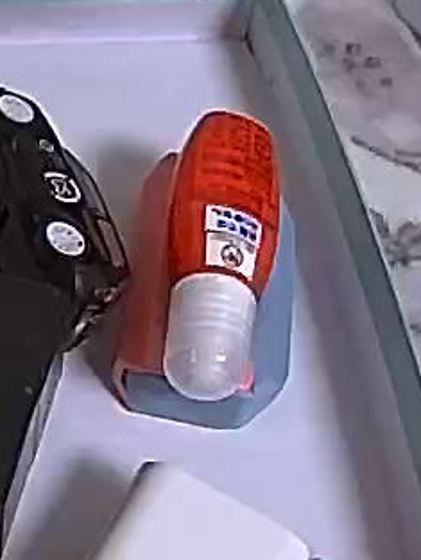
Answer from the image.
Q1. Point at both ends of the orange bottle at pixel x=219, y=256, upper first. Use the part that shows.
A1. x=234, y=112 and x=201, y=400

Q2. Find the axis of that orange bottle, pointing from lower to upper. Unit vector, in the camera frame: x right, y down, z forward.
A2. [0.11, -0.84, 0.54]

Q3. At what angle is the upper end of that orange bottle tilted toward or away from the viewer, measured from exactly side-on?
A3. 34 degrees away from the viewer.

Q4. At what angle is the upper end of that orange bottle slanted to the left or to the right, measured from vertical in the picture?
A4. 7 degrees to the right.

